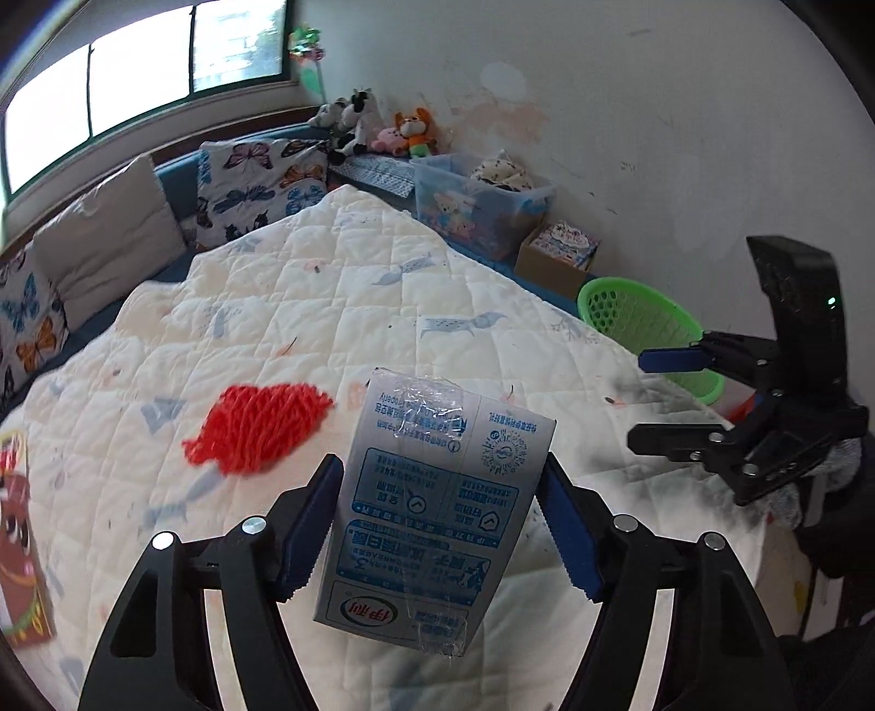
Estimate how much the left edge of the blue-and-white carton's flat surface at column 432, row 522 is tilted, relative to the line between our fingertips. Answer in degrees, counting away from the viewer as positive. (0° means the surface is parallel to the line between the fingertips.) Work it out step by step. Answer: Normal (right, down, forward): (0.03, -0.08, -1.00)
Line between the fingertips: (1.00, 0.01, 0.02)
Result: -1
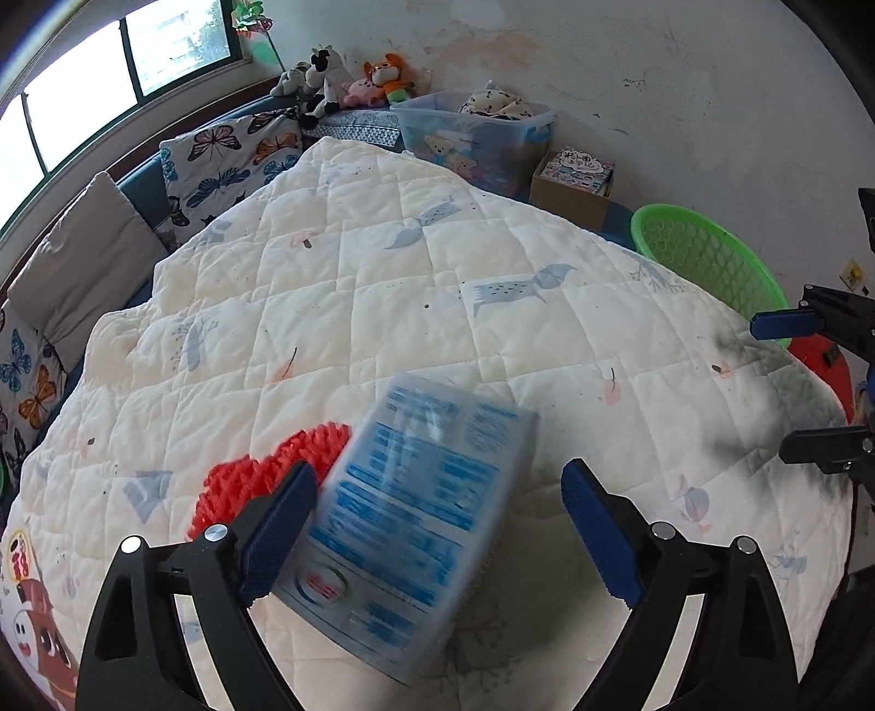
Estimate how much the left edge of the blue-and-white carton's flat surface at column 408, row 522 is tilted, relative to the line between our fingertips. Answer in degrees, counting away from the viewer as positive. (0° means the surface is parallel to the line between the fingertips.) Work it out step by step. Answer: Normal (right, down, forward): (-0.05, -0.57, -0.82)
Line between the fingertips: (1.00, 0.01, 0.02)
Result: 4
